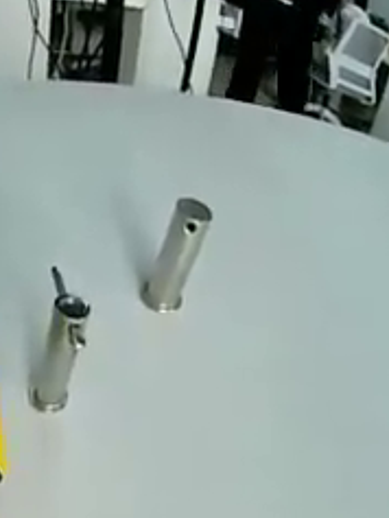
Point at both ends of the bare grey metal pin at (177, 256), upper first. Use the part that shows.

(196, 200) and (155, 311)

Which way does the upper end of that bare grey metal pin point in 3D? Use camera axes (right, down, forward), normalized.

[0.34, -0.75, -0.57]

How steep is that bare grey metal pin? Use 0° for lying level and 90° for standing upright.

90°

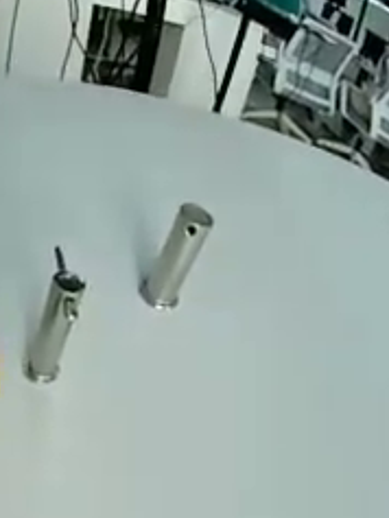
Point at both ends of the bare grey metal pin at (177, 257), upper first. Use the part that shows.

(200, 206) and (153, 306)

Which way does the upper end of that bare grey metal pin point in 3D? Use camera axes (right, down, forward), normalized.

[0.40, -0.73, -0.56]

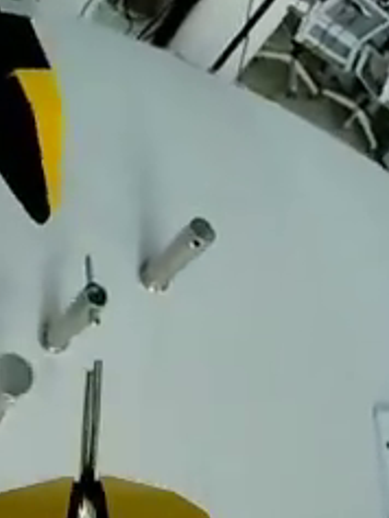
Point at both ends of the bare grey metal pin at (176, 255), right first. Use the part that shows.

(209, 224) and (144, 286)

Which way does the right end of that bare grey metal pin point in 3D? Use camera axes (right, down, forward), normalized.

[0.58, -0.51, -0.64]

